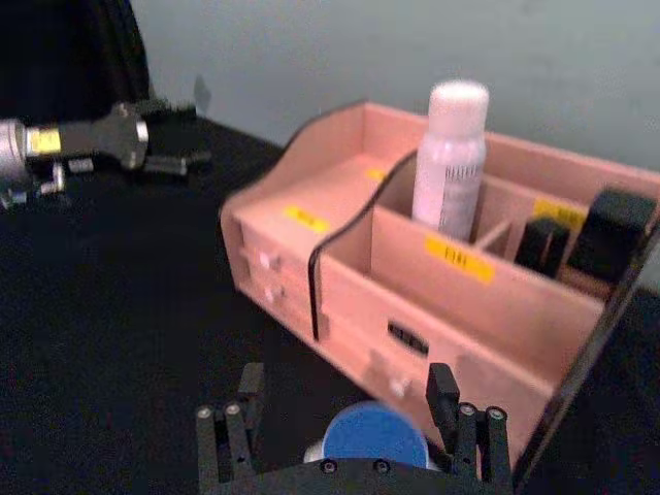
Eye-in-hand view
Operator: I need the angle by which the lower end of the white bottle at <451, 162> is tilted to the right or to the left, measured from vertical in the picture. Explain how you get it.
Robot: Ends: lower <439, 237>; upper <465, 81>
Result: To the left by 10 degrees
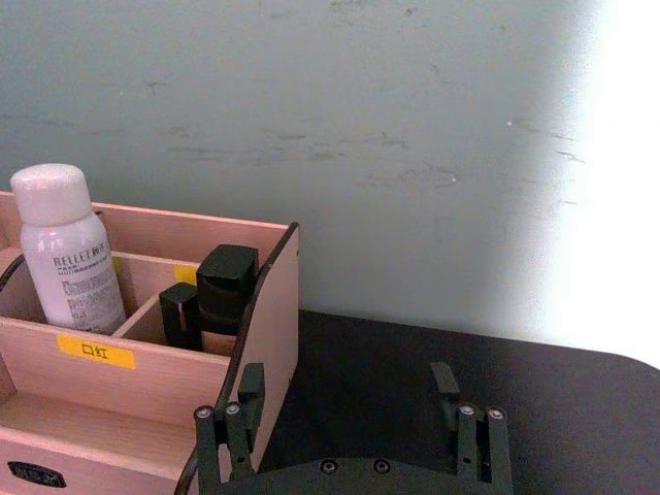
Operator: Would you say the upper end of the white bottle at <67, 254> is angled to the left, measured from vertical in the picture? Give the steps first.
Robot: Ends: upper <39, 164>; lower <93, 339>
Result: Yes
